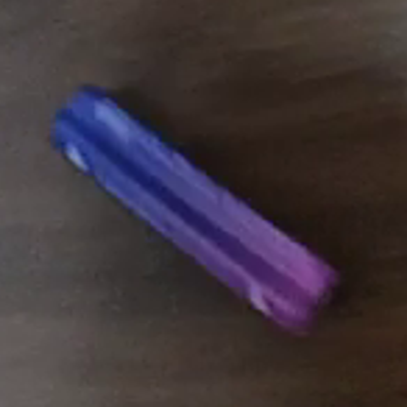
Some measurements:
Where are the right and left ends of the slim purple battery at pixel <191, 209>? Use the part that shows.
<322, 306> and <64, 106>
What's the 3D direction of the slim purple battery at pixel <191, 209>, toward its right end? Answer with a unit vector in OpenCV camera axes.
(0.78, 0.58, -0.24)
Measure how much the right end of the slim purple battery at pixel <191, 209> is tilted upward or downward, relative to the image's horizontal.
38 degrees downward
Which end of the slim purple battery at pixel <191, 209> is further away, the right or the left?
the left end
